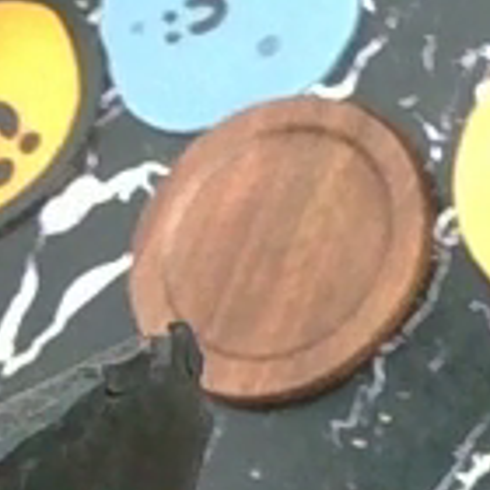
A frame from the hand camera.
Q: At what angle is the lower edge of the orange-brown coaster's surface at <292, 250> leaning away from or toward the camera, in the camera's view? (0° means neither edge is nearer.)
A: toward by 24°
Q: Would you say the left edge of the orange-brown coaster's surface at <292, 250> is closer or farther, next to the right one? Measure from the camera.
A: farther
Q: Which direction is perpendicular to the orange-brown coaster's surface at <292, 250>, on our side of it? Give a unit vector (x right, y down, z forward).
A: [-0.48, -0.36, -0.80]
